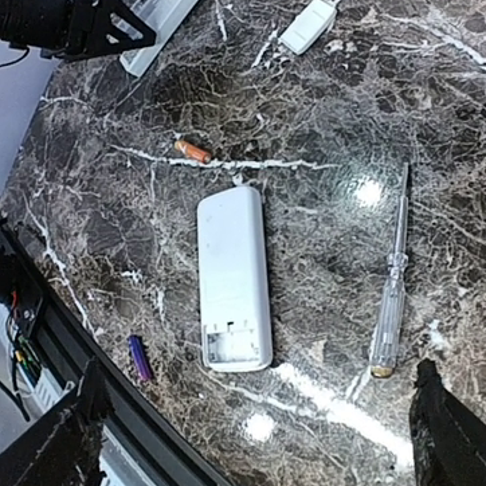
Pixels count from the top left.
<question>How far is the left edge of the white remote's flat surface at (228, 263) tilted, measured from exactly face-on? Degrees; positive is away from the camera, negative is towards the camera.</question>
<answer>38</answer>
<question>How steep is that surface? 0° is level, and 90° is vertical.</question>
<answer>1 deg</answer>
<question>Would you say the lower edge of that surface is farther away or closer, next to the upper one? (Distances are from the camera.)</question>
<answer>closer</answer>
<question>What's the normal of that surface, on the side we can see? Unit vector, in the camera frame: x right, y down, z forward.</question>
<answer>x=-0.59, y=-0.16, z=-0.79</answer>
